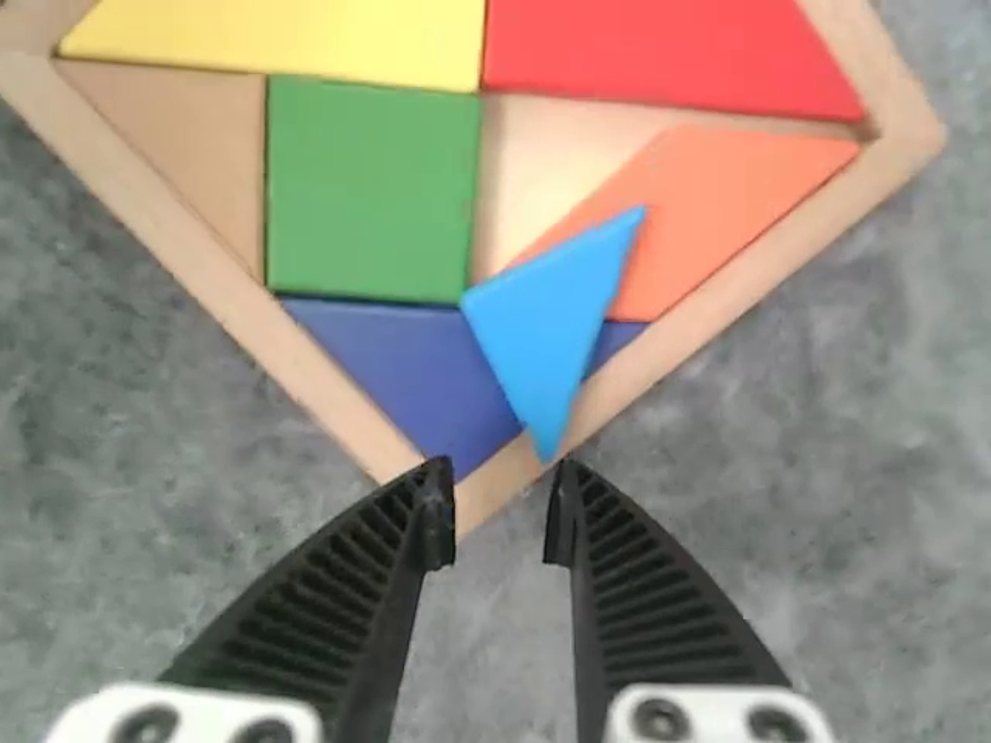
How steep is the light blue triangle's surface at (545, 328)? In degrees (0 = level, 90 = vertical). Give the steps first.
Normal (right, down, forward): (-0.04, 0.26, -0.97)
Up: (0.03, 0.25, -0.97)
Result: 4°.
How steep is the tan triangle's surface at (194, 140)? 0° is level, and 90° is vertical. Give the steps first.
Normal (right, down, forward): (0.02, 0.27, -0.96)
Up: (0.03, 0.25, -0.97)
Result: 1°.
